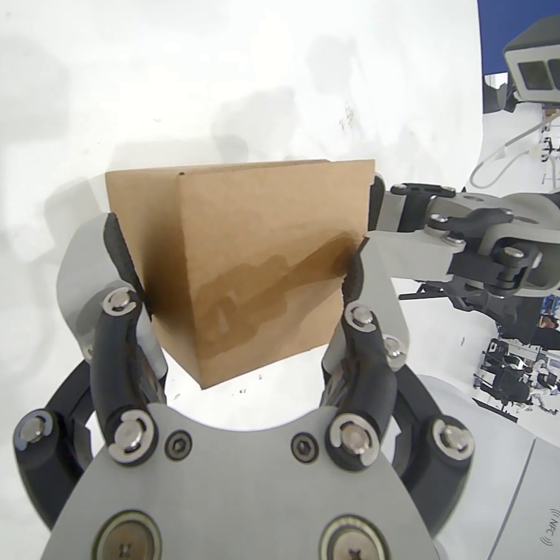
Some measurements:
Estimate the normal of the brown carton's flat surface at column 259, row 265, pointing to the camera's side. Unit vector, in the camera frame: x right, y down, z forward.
[0.53, 0.33, -0.78]
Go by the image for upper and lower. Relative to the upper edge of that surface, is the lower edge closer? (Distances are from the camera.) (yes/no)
no
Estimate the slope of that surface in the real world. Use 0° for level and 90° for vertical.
14 deg
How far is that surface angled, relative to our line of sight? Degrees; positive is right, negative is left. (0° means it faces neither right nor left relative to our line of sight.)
30
